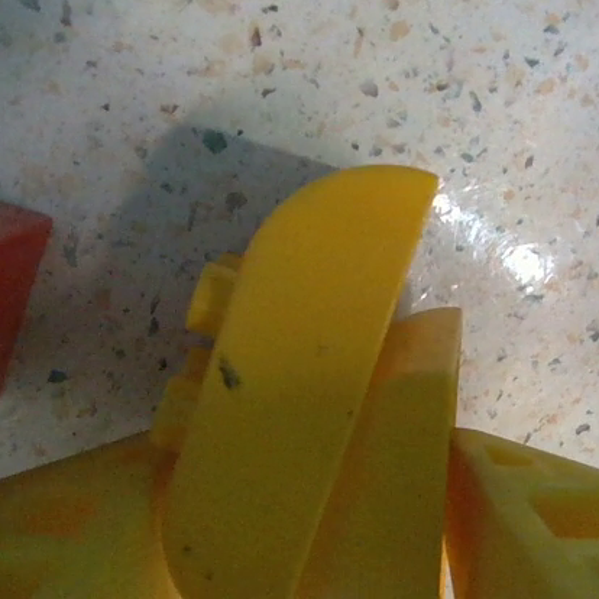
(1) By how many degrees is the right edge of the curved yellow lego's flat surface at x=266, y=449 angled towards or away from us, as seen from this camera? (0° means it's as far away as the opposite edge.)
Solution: towards us by 4 degrees
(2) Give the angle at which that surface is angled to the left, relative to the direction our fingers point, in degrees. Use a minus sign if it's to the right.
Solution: -1
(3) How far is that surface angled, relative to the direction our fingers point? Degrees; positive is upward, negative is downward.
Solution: 32
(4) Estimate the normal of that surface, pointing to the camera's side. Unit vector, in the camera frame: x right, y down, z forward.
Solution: [-0.02, 0.00, -1.00]
